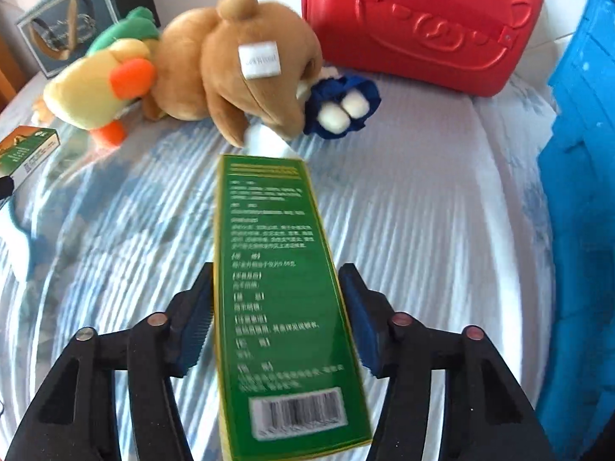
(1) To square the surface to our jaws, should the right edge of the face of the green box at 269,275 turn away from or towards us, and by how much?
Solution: Turn it 8 degrees towards us.
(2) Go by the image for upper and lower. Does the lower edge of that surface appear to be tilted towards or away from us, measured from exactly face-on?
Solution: Towards.
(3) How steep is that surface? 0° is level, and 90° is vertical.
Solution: 19 degrees.
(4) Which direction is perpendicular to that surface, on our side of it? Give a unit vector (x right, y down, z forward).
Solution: (0.23, -0.58, -0.79)
